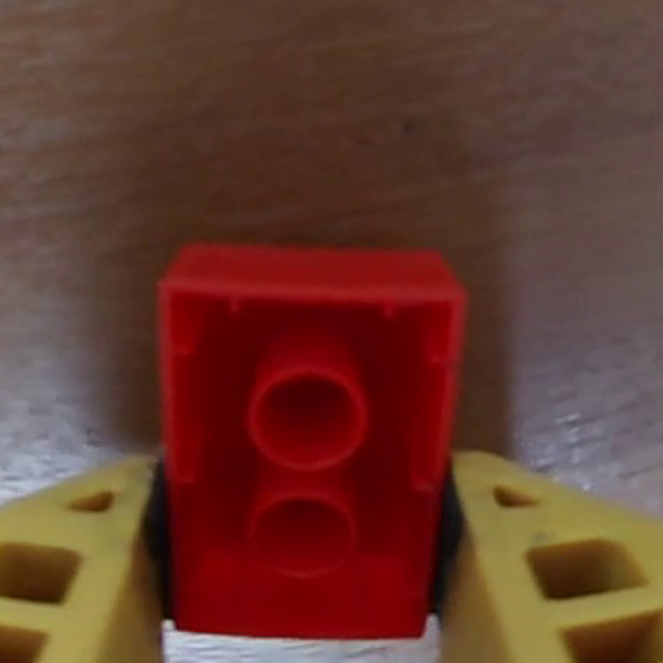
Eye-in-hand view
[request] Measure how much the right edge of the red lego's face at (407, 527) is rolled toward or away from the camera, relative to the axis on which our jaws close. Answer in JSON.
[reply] {"direction": "away", "degrees": 2}
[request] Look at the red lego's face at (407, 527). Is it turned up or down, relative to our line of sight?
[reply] down
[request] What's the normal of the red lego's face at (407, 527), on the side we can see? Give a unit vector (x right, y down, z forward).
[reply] [0.05, 0.22, -0.97]
